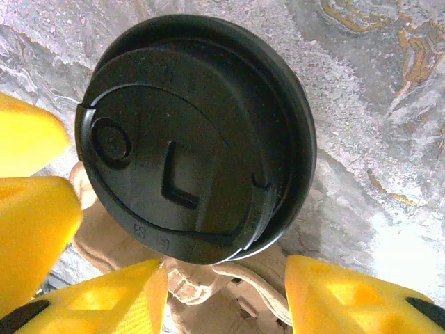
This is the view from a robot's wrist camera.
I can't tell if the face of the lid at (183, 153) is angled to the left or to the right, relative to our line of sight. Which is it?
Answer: Left.
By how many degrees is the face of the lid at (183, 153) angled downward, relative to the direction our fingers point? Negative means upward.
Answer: -2
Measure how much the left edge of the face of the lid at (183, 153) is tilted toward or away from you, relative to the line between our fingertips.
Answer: Away by 24°.
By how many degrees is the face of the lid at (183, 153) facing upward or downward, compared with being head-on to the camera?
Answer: Down by 23°.
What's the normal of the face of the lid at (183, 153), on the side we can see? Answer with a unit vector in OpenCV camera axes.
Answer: [-0.40, 0.37, -0.84]
